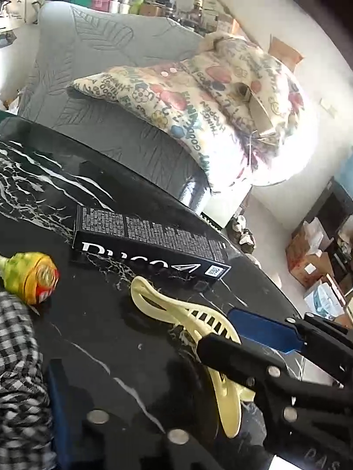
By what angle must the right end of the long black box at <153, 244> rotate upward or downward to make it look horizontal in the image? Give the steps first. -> Ends: right <230, 266>; left <74, 227>
Result: Turn it 14° up.
